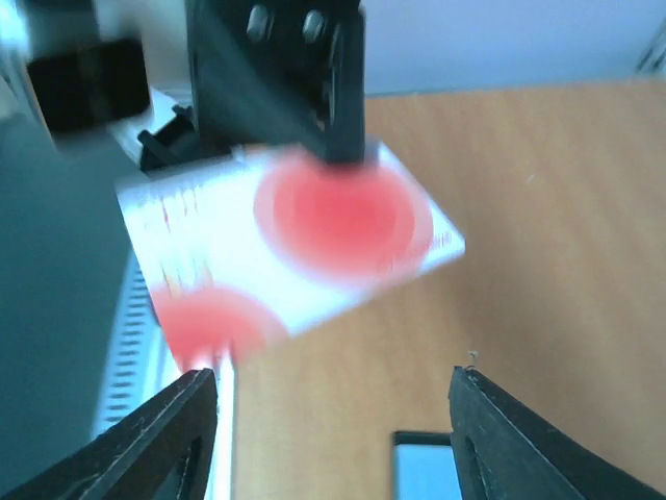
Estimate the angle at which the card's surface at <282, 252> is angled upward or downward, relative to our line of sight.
32 degrees upward

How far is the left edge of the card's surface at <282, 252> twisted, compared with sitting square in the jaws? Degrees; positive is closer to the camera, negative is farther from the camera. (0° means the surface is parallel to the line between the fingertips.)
10

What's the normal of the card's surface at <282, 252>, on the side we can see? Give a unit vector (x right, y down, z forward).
(0.17, -0.53, -0.83)

